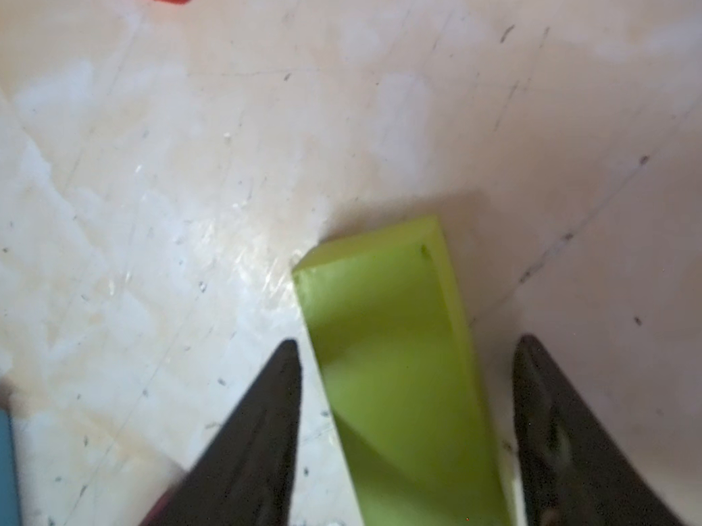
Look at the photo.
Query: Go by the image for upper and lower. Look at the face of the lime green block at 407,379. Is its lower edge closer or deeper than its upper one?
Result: Deeper
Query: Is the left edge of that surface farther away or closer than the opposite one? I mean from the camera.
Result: Farther away
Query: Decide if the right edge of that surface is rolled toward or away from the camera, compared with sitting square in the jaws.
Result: Toward
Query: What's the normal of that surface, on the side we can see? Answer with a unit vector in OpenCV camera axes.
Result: [-0.28, 0.36, -0.89]
